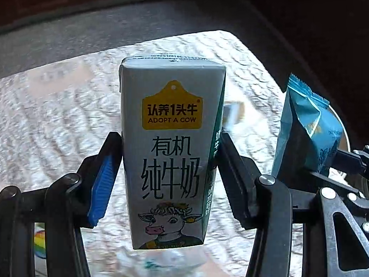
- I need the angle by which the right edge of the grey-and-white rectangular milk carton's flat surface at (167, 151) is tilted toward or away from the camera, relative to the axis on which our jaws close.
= away by 3°
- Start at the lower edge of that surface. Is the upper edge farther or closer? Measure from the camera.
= closer
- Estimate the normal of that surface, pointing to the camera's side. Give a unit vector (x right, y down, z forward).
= [0.13, 0.40, -0.91]
